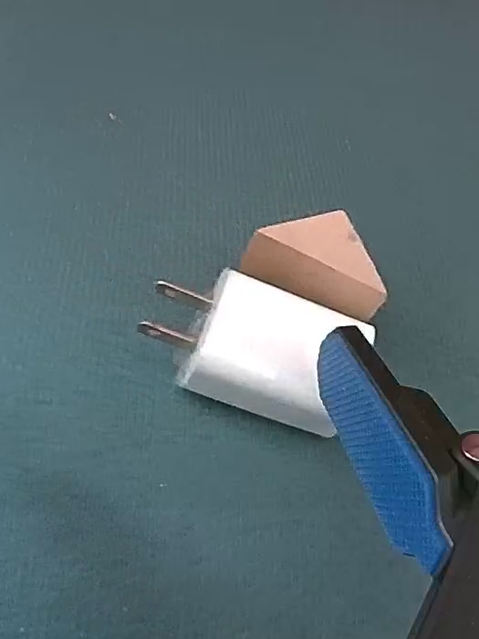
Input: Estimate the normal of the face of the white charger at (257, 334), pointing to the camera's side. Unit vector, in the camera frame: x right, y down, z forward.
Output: [0.25, -0.38, -0.89]
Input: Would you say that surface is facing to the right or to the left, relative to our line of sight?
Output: Right.
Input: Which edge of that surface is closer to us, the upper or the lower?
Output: Lower.
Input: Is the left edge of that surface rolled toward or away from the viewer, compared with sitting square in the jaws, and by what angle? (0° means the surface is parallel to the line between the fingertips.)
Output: Toward by 4 deg.
